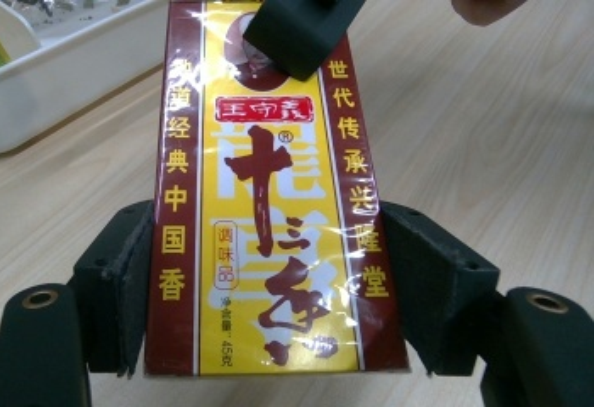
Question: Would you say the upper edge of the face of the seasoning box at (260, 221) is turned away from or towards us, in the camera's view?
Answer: away from us

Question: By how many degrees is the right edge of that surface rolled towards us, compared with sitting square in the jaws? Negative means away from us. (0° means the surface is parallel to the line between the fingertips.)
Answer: -3

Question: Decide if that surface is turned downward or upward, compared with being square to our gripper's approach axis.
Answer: upward

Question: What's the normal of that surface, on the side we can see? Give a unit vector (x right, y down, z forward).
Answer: [0.21, -0.38, -0.90]

